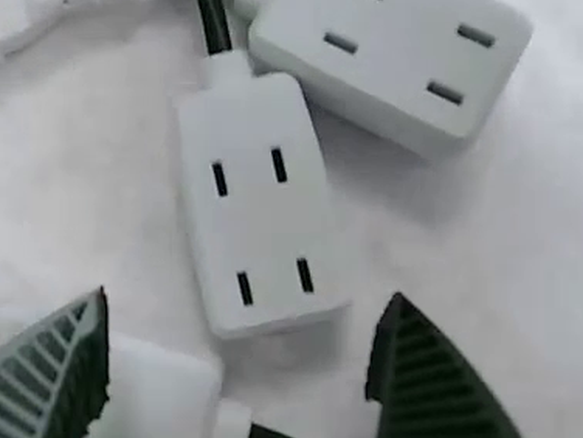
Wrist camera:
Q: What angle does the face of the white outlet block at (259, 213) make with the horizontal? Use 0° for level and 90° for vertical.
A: 3 degrees
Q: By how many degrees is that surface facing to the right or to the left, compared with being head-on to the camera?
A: to the right by 3 degrees
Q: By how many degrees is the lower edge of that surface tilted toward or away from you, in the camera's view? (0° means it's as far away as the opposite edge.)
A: away from me by 2 degrees
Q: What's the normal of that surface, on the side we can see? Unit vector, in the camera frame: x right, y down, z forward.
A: (0.10, 0.04, -0.99)
